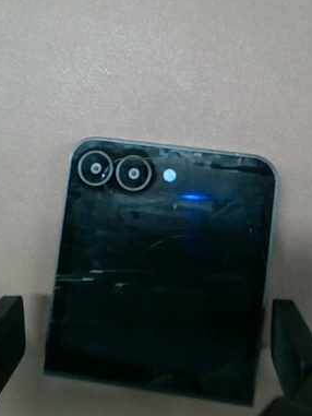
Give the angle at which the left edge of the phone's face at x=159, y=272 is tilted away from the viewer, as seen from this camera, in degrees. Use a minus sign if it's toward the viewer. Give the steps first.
Normal (right, down, forward): (-0.10, 0.07, -0.99)
Result: 5
